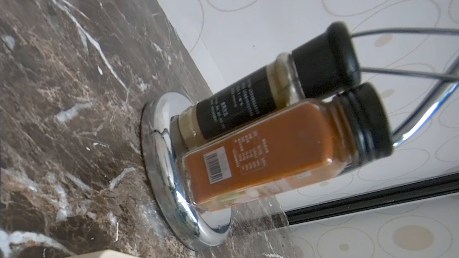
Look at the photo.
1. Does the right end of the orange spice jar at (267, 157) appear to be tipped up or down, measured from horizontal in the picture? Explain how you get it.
Ends: right (386, 115); left (186, 186)
Result: Up.
